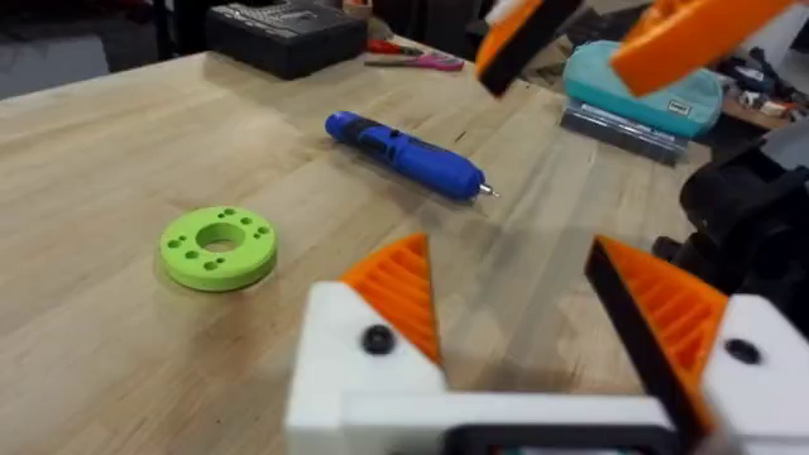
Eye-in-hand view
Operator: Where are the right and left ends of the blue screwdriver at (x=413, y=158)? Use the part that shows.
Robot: (x=498, y=196) and (x=327, y=118)
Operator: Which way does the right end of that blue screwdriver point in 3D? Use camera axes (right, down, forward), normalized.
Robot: x=0.84, y=0.43, z=-0.32
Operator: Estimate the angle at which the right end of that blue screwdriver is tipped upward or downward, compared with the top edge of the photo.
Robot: 24 degrees down.
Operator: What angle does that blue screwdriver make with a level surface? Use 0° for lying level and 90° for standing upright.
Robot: 1 degree.
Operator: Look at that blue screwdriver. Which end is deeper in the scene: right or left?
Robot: Left.
